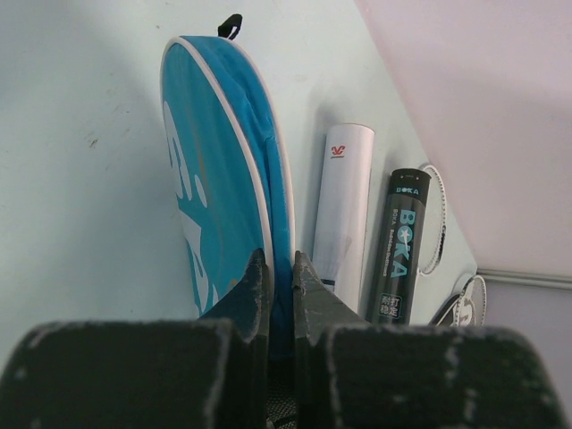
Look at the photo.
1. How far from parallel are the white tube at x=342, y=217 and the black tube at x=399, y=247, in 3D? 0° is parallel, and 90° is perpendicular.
10°
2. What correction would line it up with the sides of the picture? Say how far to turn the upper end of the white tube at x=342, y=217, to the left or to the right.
turn it 4° to the left
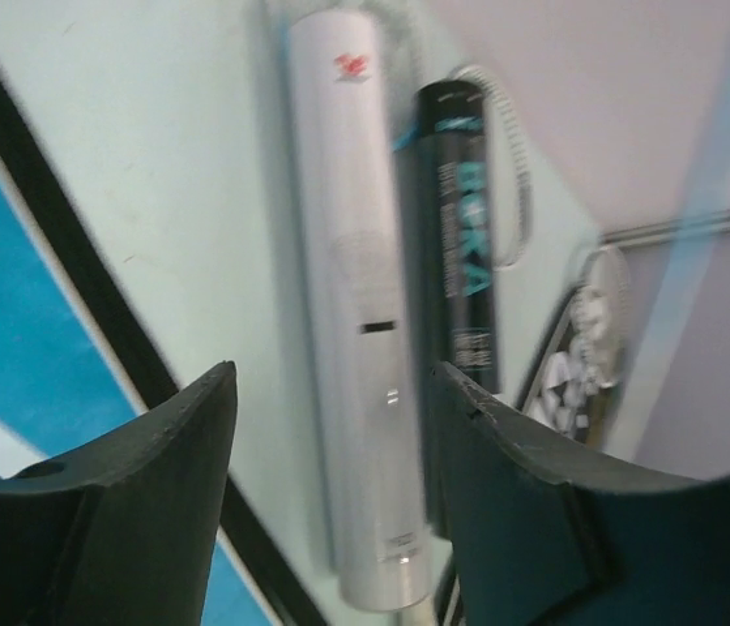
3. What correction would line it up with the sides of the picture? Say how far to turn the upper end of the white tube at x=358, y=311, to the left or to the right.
turn it 5° to the right
